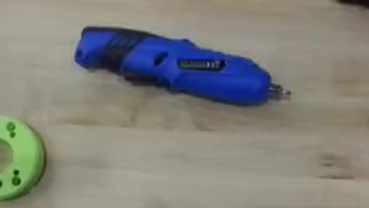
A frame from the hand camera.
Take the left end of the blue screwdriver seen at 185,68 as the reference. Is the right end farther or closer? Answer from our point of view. closer
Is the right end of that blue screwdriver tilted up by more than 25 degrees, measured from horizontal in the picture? nope
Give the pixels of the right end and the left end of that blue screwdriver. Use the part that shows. 289,94 and 77,40
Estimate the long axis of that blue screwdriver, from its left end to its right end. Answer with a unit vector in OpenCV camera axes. (0.96, 0.24, -0.14)
